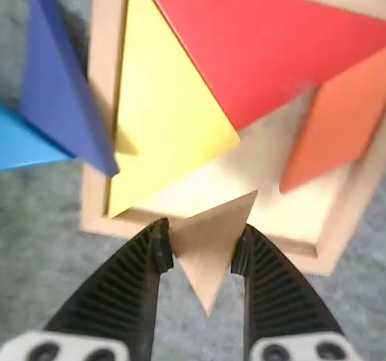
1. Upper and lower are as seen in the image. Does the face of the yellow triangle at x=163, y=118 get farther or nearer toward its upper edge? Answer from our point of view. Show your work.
Normal (right, down, forward): (-0.10, 0.46, -0.88)
Result: nearer
